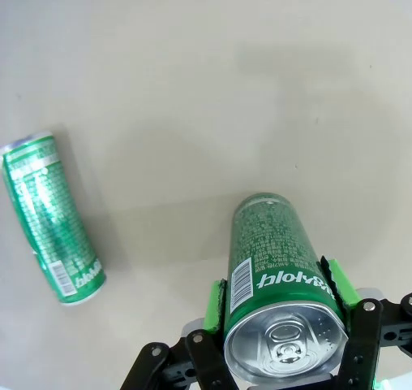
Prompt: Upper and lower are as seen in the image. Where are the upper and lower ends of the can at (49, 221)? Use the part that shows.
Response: (25, 137) and (84, 300)

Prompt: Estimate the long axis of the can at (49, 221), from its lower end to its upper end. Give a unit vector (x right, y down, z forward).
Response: (-0.25, -0.94, -0.23)

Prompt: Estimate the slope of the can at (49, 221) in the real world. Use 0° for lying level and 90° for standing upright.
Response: 3°.

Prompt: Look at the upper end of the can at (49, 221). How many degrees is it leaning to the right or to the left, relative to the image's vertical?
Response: 20° left.

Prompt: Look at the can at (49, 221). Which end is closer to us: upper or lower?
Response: Upper.

